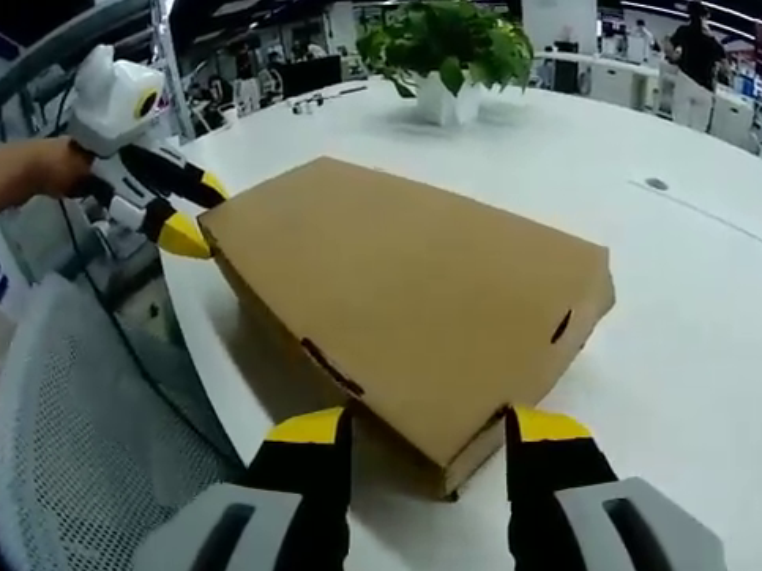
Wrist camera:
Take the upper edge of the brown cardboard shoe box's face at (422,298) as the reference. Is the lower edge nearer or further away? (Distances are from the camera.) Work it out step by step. Normal (right, down, forward): x=-0.16, y=-0.73, z=-0.66
Result: nearer
